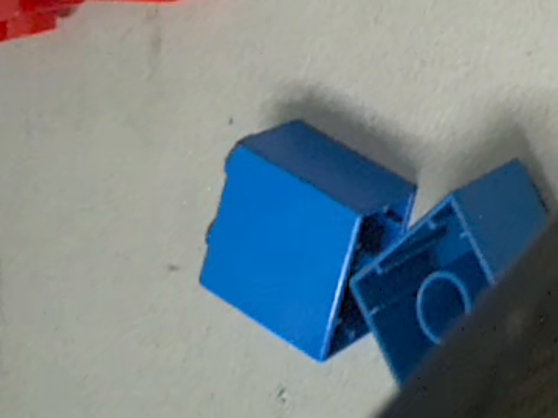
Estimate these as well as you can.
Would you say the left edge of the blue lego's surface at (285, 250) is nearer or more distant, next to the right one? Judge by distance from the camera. More distant
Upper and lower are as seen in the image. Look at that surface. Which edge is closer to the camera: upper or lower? The upper edge
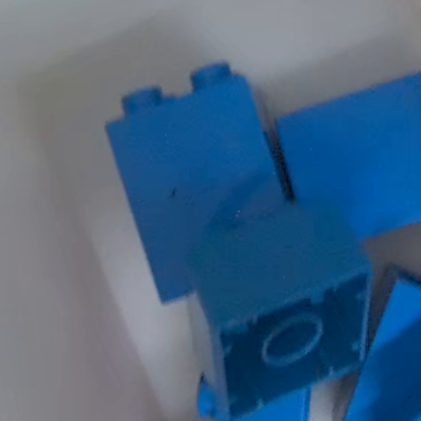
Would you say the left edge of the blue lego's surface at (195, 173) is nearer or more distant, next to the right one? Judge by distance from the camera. More distant
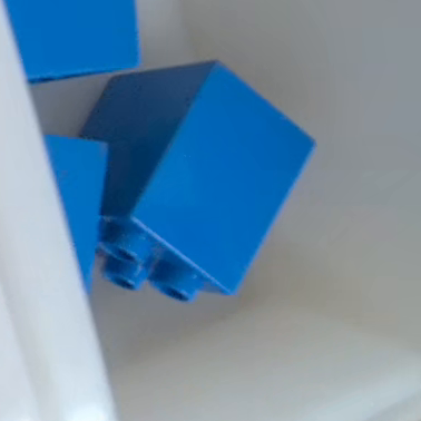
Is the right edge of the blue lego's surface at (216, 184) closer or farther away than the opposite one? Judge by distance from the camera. Farther away
